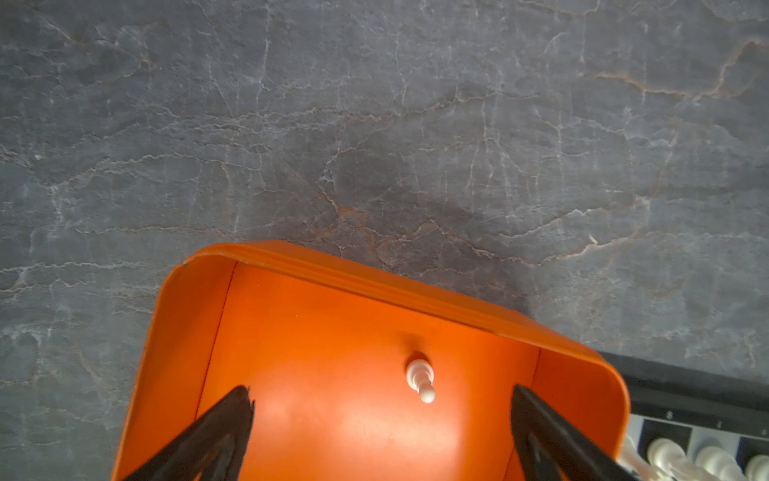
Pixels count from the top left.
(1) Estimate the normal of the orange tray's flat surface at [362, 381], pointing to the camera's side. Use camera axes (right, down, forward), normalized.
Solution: x=0.07, y=0.04, z=-1.00
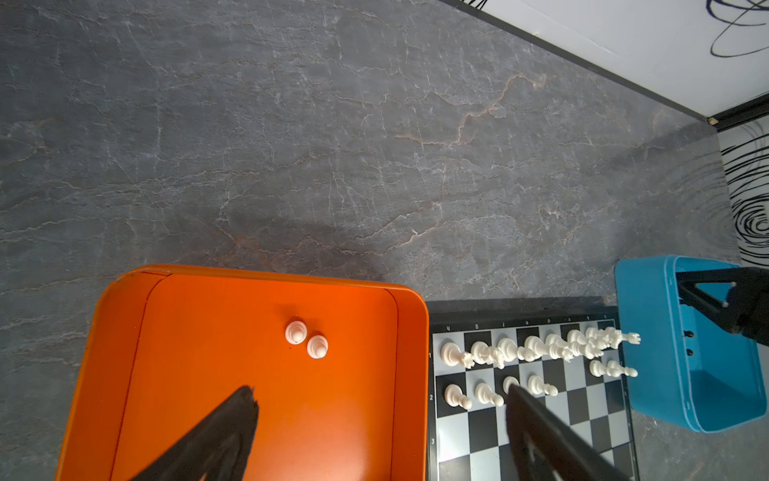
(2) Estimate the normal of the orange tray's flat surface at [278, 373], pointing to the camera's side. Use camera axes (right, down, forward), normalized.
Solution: x=0.36, y=-0.16, z=-0.92
